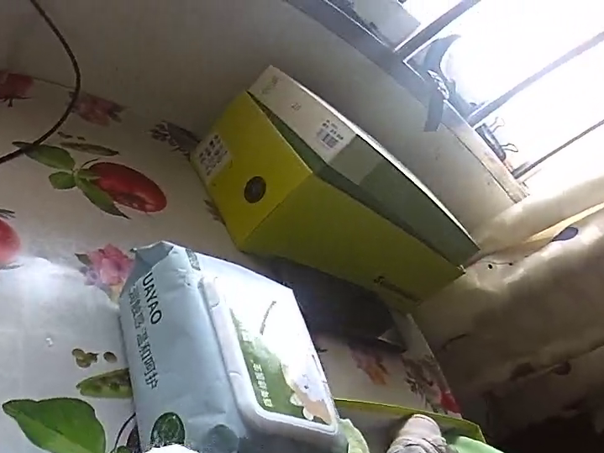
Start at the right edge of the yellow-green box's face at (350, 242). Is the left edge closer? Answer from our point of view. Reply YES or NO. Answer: YES
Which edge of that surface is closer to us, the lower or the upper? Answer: The upper edge
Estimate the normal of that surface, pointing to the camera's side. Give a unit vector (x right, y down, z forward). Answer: x=0.36, y=0.69, z=-0.64
